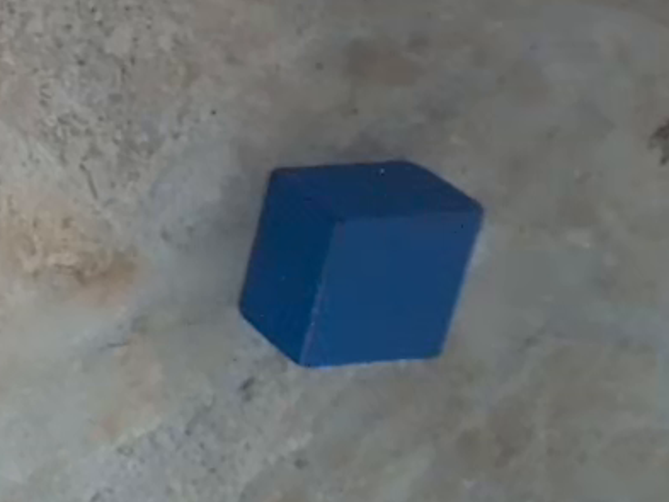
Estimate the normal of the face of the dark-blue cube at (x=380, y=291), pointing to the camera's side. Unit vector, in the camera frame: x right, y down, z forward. x=0.62, y=0.52, z=-0.59
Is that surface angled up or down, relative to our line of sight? down
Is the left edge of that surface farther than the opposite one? no
